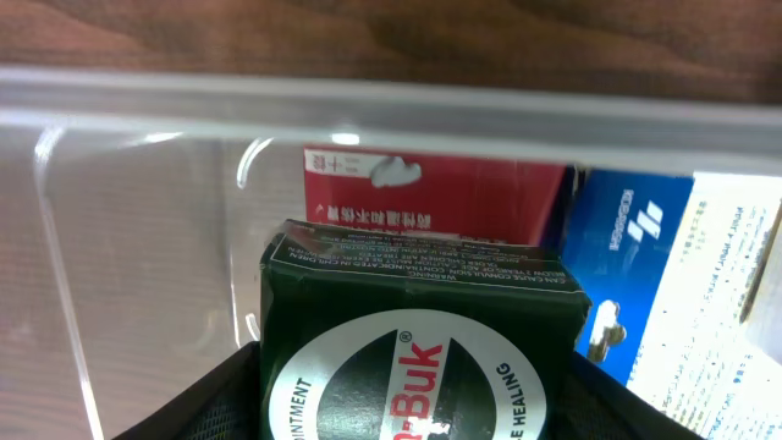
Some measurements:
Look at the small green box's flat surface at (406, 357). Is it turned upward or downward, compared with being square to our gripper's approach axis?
upward
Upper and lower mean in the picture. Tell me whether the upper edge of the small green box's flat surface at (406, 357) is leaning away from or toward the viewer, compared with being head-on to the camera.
toward the viewer
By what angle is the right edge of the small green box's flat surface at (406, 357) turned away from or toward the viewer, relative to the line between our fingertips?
0 degrees
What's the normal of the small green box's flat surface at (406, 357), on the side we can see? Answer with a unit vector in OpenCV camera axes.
x=0.00, y=0.28, z=-0.96
